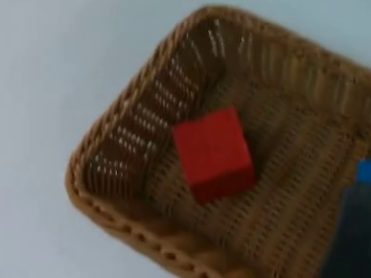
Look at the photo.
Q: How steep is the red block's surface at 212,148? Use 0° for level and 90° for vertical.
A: 0 deg
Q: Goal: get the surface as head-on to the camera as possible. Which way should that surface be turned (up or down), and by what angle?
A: turn it 21 deg down
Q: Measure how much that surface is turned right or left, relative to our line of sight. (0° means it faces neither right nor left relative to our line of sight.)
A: 10 deg left
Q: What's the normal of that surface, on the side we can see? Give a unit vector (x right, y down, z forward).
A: [-0.21, -0.37, -0.91]
